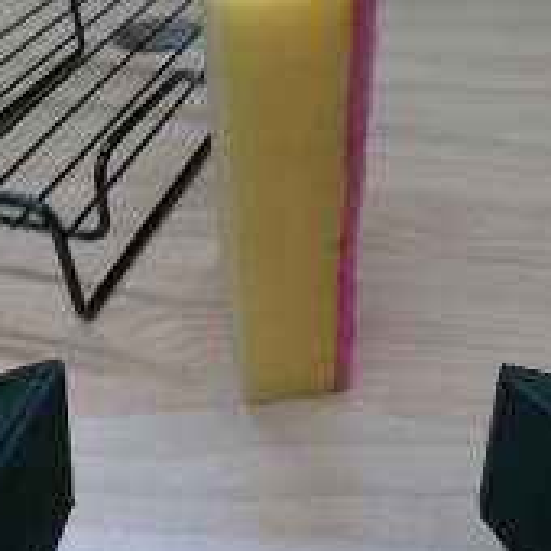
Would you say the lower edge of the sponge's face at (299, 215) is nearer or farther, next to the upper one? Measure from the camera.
Farther.
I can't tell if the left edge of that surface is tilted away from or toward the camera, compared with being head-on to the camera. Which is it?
Toward the camera.
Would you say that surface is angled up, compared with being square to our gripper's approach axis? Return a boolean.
False
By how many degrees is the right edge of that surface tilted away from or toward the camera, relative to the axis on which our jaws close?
5 degrees away from the camera.
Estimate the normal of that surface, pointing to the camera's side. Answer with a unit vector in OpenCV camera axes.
(0.14, 0.64, -0.75)
